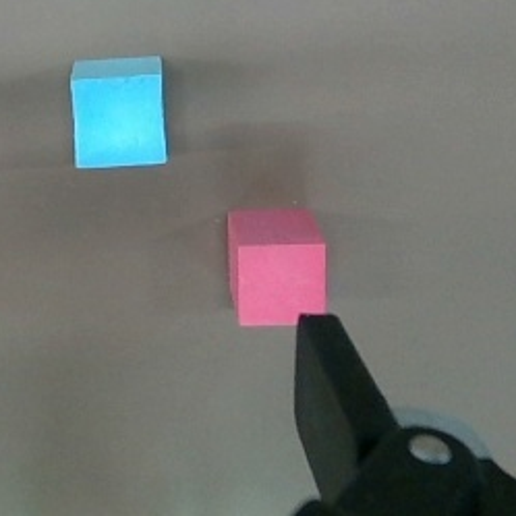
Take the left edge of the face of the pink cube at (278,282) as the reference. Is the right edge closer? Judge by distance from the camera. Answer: No
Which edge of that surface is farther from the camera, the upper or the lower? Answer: Lower
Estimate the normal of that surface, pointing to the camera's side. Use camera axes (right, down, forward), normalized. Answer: x=0.15, y=0.54, z=-0.83
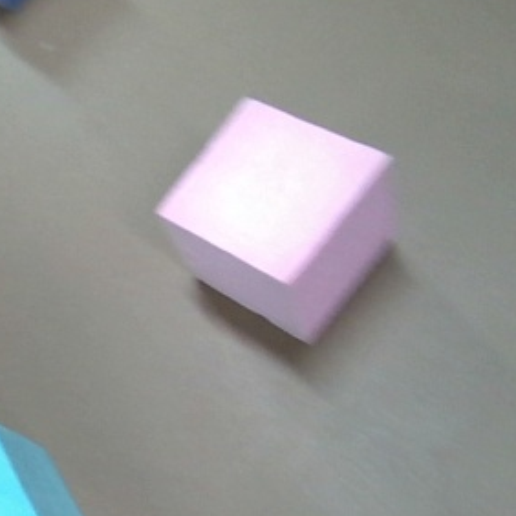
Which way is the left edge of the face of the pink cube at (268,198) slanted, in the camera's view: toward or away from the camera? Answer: Away
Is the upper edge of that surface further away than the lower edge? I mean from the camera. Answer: Yes
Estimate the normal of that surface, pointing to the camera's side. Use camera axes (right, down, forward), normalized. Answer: x=-0.18, y=-0.45, z=-0.88
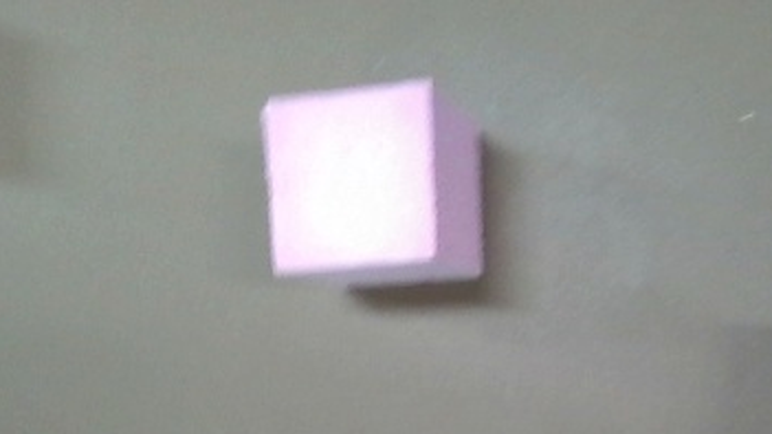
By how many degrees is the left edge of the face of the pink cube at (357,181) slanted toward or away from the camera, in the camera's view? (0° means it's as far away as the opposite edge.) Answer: Away by 23 degrees
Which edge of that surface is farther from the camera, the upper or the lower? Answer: Upper
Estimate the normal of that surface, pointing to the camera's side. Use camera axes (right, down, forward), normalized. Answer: x=-0.36, y=-0.16, z=-0.92
